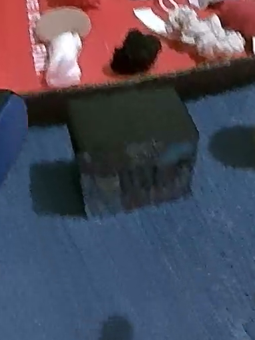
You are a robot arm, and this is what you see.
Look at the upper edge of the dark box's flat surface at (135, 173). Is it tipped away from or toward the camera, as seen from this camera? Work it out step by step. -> Normal (right, down, forward): (0.25, 0.75, -0.61)
Result: Toward the camera
